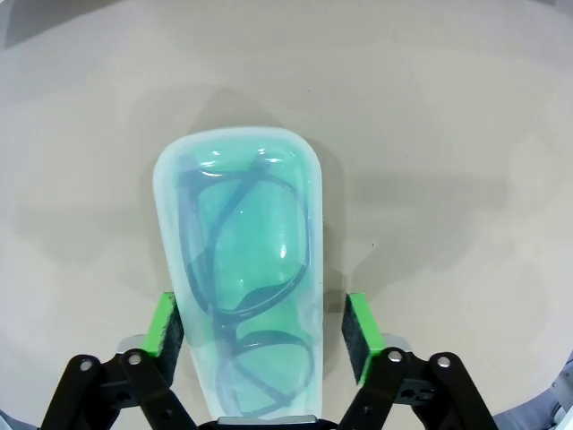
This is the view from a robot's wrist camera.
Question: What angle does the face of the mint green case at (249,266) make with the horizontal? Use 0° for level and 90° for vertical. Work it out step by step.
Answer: Normal (right, down, forward): x=0.10, y=0.22, z=-0.97
Up: x=0.03, y=0.32, z=-0.95
Result: 7°

